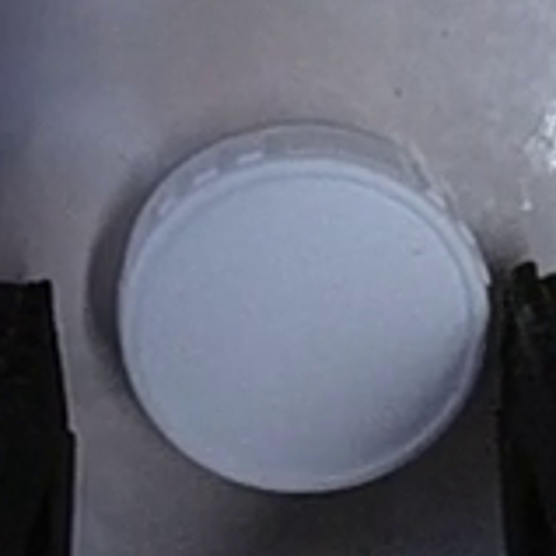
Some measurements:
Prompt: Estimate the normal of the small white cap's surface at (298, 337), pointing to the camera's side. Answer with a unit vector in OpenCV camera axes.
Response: x=0.06, y=0.30, z=-0.95

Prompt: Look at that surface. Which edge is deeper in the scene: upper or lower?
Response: the lower edge

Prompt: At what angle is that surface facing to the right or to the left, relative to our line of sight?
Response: to the right by 5 degrees

